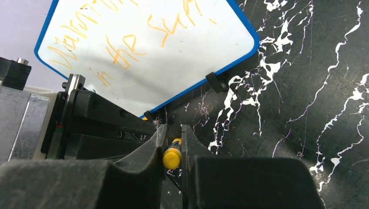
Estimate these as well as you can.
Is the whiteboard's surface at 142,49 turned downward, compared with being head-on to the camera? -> yes
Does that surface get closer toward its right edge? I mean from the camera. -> yes
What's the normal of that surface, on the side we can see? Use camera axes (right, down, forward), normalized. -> x=-0.20, y=0.73, z=-0.65
